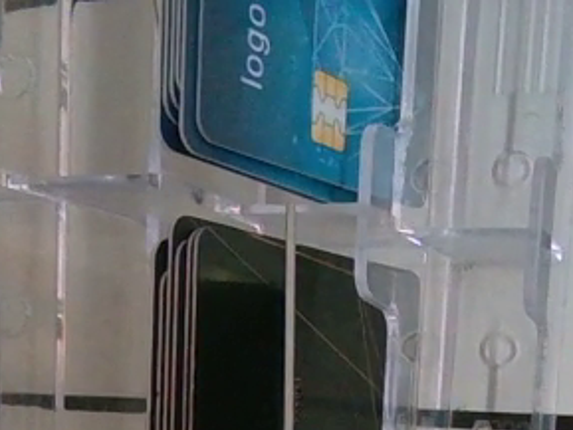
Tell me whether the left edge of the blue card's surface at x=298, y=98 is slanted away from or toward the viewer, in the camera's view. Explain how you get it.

Normal (right, down, forward): (0.71, -0.08, -0.70)
Result: Toward the viewer.

